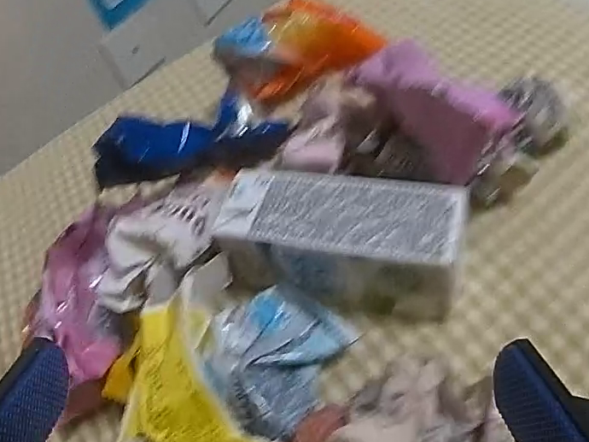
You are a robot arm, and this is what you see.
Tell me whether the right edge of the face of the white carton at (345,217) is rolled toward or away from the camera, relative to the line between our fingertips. Toward the camera
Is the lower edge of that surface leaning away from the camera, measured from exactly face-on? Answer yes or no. No
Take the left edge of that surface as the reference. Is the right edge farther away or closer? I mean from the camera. Closer
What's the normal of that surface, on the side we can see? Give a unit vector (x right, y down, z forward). (-0.29, -0.54, -0.79)
